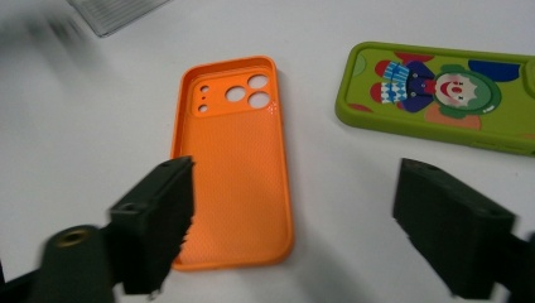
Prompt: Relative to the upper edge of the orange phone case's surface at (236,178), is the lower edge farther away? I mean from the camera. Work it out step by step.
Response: Normal (right, down, forward): (-0.16, -0.51, -0.84)
Result: No

